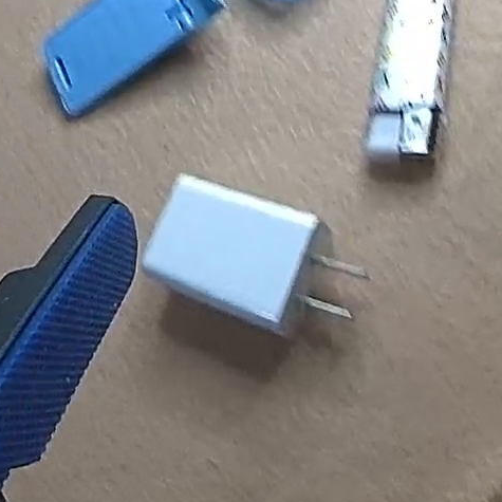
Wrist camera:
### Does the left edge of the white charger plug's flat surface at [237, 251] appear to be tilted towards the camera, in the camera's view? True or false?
False

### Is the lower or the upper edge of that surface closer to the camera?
Lower

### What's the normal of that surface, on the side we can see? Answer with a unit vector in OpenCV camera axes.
x=-0.32, y=-0.22, z=-0.92

